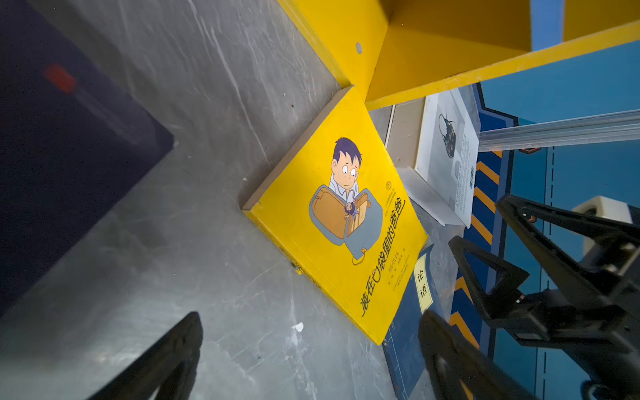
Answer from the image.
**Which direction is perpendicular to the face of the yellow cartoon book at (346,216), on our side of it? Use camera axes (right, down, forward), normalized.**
(0.67, 0.04, -0.74)

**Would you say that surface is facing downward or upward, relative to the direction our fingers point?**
Up

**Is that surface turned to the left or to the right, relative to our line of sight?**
Right

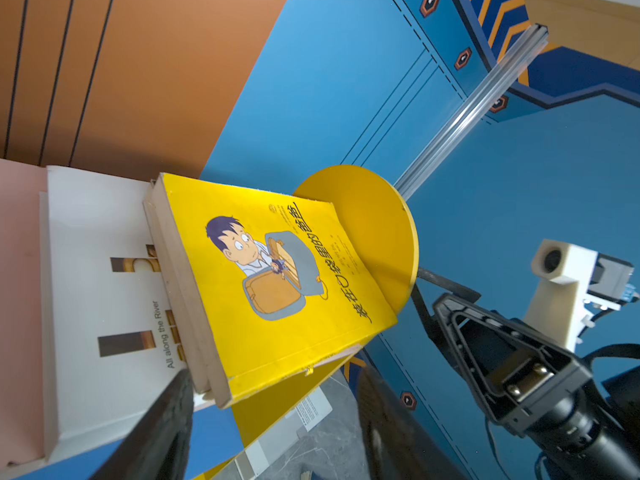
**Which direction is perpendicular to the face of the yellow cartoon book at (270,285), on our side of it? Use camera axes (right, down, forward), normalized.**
(0.65, -0.61, -0.44)

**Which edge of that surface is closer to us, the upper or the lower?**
Lower

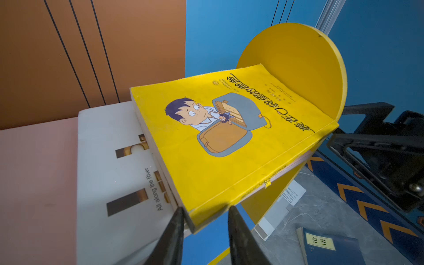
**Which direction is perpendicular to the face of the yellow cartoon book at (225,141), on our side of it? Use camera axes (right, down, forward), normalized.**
(0.18, -0.67, -0.72)

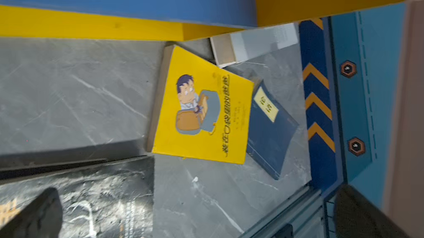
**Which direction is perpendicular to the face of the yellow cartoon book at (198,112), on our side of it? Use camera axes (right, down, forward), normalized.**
(0.74, 0.06, -0.67)

